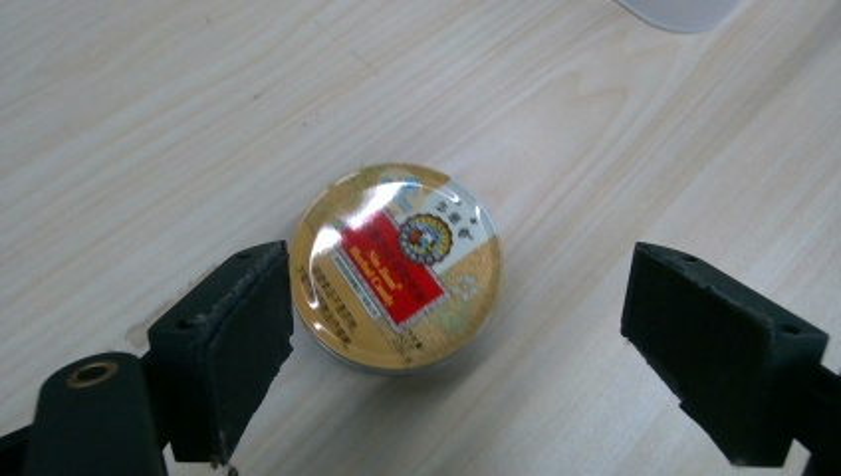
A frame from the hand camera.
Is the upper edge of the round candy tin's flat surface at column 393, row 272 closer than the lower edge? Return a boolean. false
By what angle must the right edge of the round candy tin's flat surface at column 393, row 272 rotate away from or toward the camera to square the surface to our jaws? turn it 2° toward the camera
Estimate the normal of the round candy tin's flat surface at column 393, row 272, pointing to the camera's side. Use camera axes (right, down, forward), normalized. x=0.04, y=-0.34, z=-0.94
